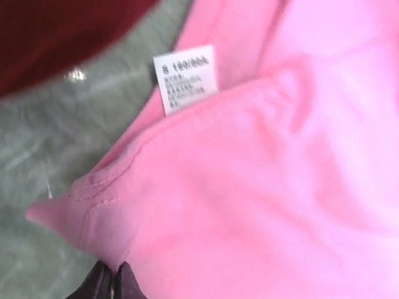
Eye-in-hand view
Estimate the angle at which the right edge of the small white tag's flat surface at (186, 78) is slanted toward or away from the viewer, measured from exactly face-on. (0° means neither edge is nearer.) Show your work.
Normal (right, down, forward): x=0.34, y=0.08, z=-0.94
Result: away from the viewer by 18 deg
